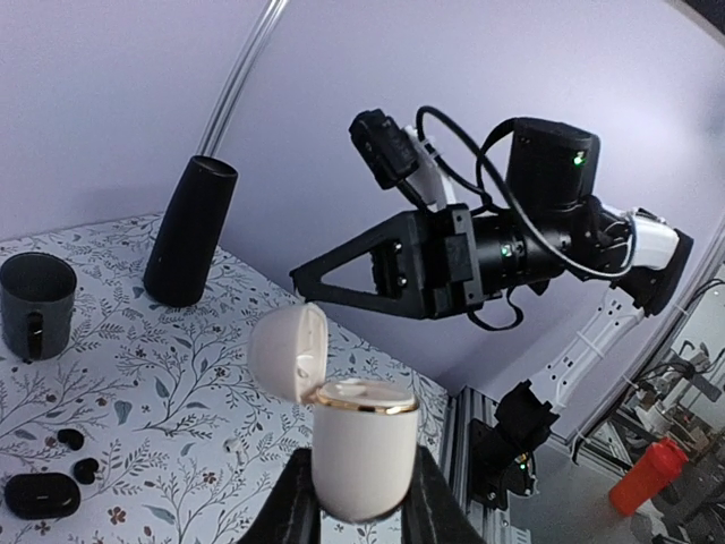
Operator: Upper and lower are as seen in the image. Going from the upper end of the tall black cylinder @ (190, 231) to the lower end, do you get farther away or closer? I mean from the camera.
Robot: farther away
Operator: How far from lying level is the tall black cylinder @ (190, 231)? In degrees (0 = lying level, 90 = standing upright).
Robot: 88°
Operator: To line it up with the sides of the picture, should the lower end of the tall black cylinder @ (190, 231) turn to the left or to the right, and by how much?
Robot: turn it to the right by 20°
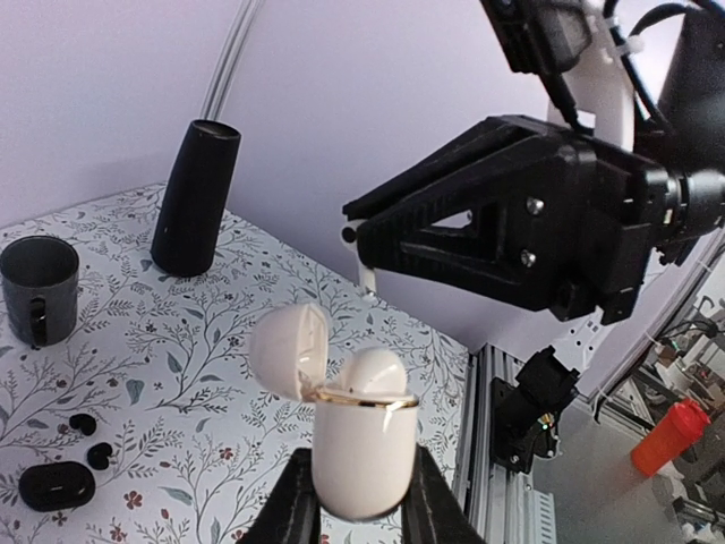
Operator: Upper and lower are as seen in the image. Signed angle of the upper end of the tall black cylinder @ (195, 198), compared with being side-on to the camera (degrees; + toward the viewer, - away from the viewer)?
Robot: 23
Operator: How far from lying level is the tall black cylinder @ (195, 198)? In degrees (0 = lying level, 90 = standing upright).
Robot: 87°
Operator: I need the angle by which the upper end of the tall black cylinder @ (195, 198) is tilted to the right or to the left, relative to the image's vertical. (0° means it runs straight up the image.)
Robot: to the right by 13°
